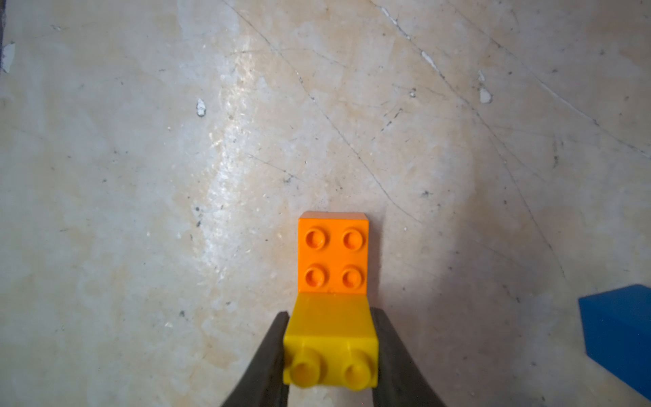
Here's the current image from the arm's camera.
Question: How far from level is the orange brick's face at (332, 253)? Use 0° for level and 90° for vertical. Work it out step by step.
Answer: Normal (right, down, forward): [-0.04, -0.01, -1.00]
Up: [-0.03, 0.11, -0.99]
Result: 7 degrees.

